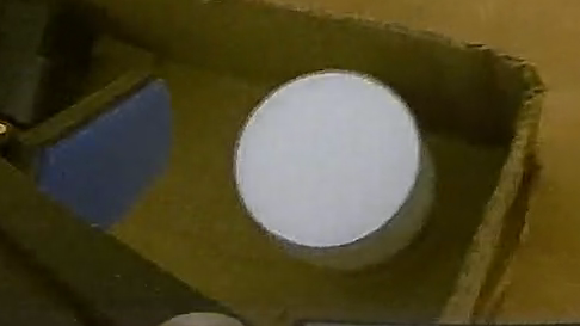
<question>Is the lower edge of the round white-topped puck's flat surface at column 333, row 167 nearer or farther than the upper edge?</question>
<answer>Nearer.</answer>
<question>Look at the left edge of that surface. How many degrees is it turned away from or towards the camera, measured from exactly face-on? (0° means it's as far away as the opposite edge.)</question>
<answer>15° away from the camera.</answer>
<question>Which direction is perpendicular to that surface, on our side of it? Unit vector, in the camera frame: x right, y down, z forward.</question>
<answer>x=-0.29, y=-0.32, z=-0.90</answer>
